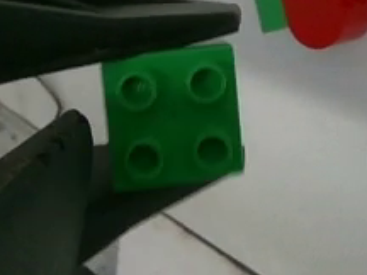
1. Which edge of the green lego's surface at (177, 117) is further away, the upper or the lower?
Lower
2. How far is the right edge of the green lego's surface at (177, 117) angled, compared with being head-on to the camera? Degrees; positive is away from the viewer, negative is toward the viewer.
3
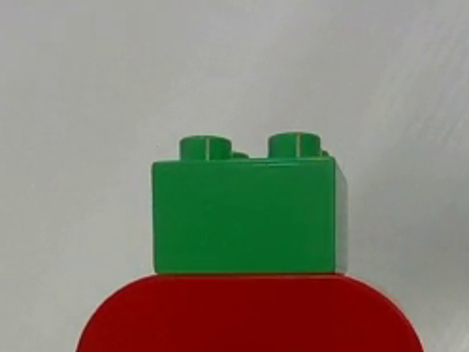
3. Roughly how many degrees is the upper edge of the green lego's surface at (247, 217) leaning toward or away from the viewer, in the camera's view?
Away by 7°
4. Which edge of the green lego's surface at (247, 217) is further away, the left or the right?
Left
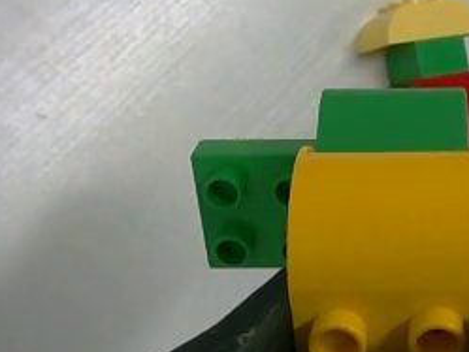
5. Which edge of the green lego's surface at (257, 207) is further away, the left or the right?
Left
